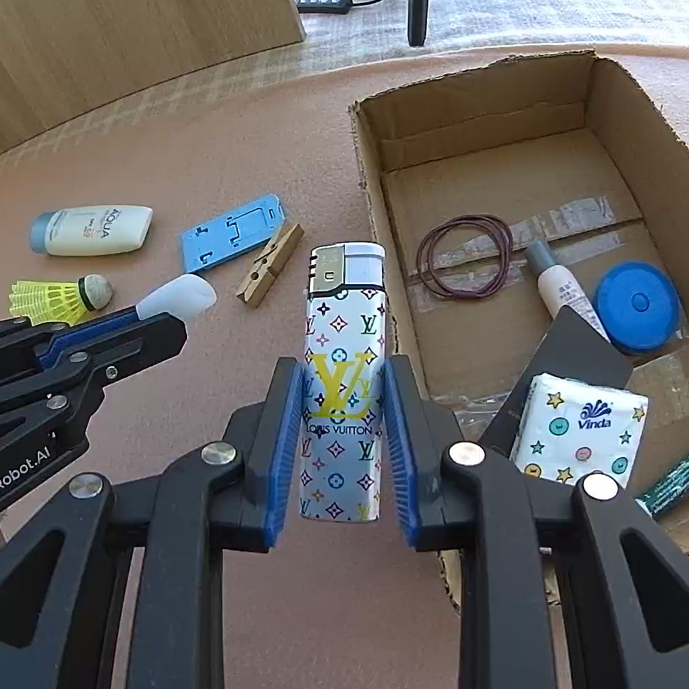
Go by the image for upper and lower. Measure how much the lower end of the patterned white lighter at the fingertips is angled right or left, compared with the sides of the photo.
Left by 4 degrees
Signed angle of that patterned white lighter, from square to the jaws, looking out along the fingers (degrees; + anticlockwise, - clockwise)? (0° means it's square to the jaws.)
-5
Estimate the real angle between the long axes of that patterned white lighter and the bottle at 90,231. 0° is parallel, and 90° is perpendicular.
89 degrees
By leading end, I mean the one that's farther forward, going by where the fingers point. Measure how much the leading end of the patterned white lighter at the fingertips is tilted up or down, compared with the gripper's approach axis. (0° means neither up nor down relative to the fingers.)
Up by 57 degrees
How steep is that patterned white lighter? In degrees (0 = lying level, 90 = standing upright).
10 degrees
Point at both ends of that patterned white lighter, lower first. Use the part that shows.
332,520 and 351,242
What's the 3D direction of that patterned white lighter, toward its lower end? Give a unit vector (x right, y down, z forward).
x=-0.07, y=0.99, z=-0.11
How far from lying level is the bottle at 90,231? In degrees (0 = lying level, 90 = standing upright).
4 degrees
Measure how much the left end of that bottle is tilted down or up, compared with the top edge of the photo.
Down by 4 degrees
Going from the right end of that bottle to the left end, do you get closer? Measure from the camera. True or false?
False
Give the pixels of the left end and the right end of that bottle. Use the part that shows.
29,235 and 152,227
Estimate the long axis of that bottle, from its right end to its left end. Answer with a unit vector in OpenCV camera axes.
x=-0.98, y=-0.02, z=0.19
